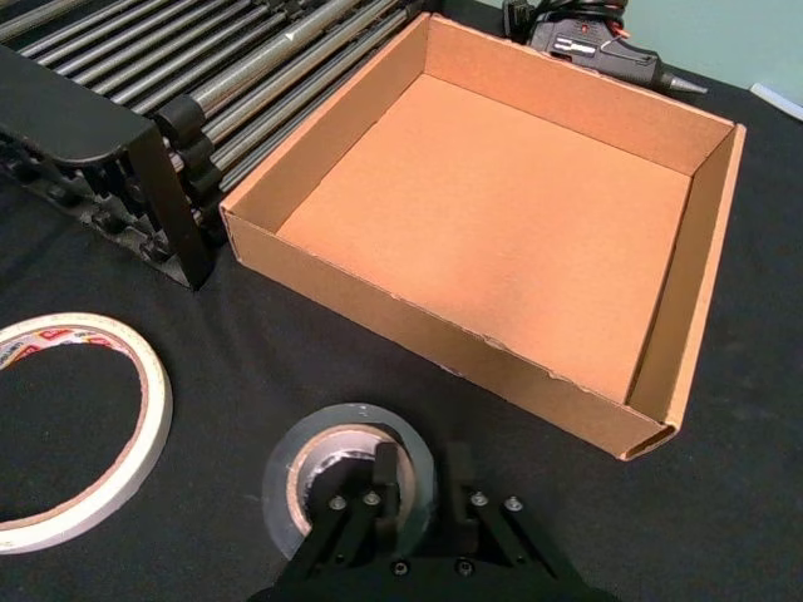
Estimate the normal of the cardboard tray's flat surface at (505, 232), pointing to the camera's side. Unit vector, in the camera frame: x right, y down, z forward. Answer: (0.06, -0.54, -0.84)
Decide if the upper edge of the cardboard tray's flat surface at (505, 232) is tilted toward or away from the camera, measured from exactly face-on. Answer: Away
